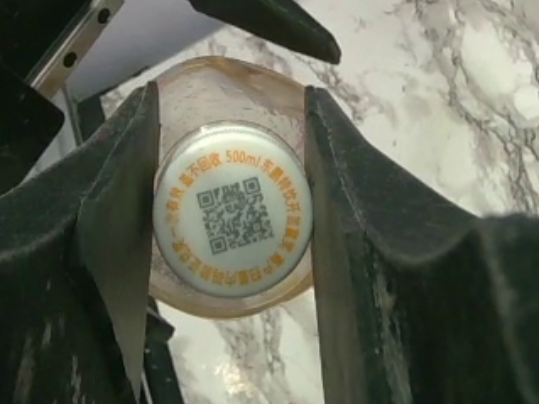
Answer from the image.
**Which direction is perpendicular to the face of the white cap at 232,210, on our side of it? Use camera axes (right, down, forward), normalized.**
x=0.08, y=0.18, z=-0.98

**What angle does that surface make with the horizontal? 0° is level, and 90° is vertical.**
42°

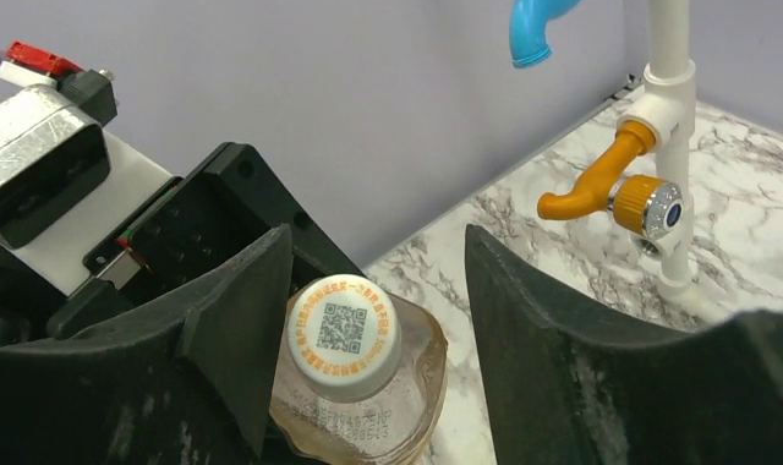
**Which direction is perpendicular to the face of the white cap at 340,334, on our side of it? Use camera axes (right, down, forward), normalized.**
x=-0.04, y=-0.35, z=-0.94

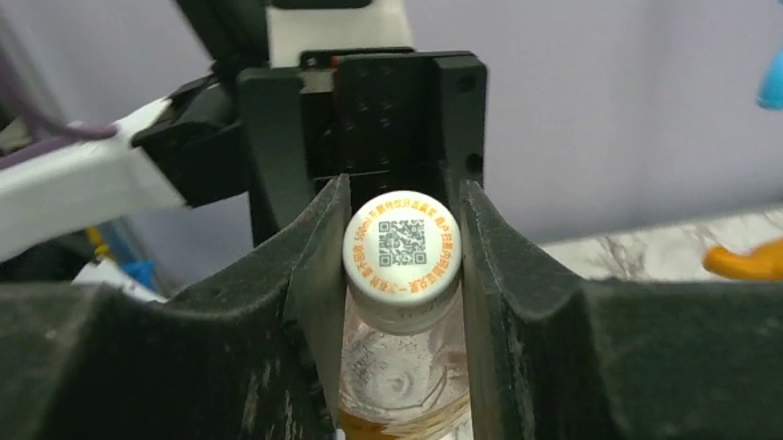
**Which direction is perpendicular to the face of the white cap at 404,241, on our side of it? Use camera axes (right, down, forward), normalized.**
x=-0.05, y=-0.46, z=-0.89

